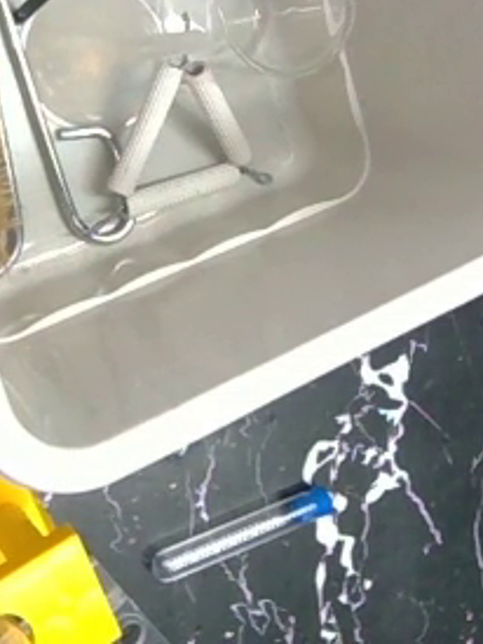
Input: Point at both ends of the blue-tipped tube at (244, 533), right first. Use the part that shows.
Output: (333, 496) and (152, 571)
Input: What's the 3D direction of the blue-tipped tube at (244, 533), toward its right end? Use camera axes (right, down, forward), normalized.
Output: [0.89, -0.28, 0.35]
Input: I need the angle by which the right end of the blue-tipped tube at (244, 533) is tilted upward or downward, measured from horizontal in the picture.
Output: 23 degrees up.
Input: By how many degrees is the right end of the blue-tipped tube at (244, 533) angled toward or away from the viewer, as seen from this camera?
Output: 17 degrees away.
